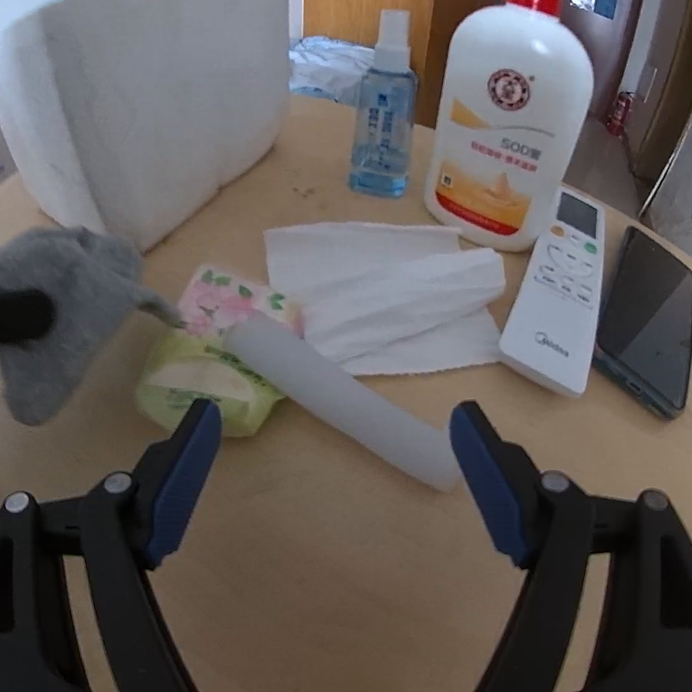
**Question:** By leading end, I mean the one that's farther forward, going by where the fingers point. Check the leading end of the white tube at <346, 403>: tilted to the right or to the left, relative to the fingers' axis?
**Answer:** Left

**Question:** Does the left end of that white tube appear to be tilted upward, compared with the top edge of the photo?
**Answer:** Yes

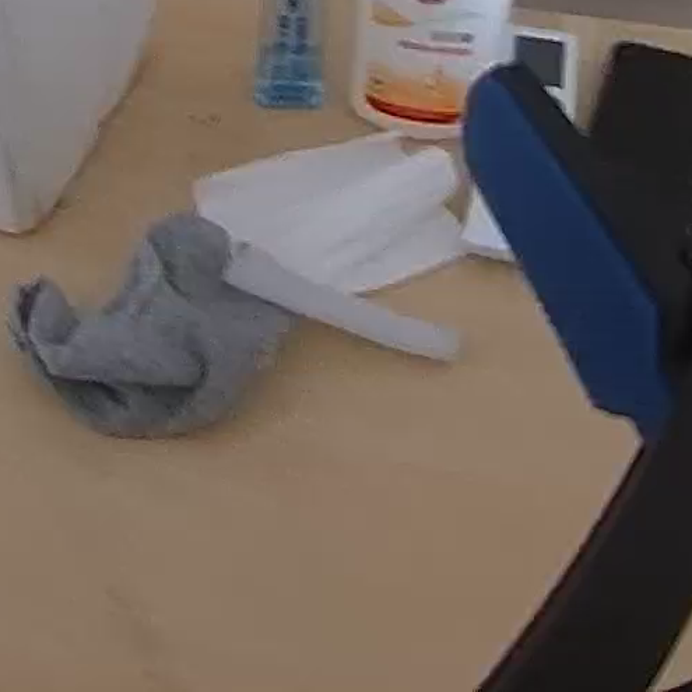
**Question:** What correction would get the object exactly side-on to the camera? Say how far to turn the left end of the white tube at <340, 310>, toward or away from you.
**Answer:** Turn it away from me by 5°

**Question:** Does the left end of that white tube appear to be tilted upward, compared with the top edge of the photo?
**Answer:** Yes

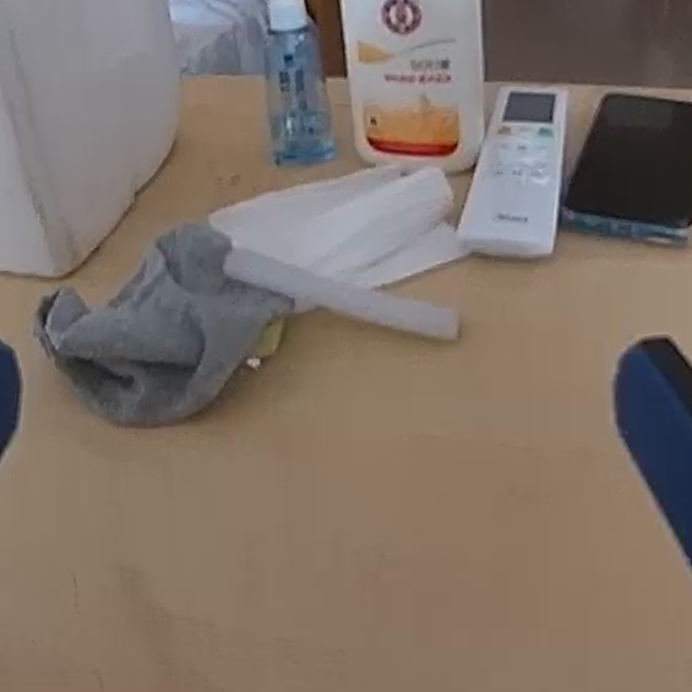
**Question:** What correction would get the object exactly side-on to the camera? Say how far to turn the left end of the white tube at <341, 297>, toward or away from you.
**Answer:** Turn it toward me by 6°

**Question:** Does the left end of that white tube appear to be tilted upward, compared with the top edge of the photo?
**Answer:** Yes

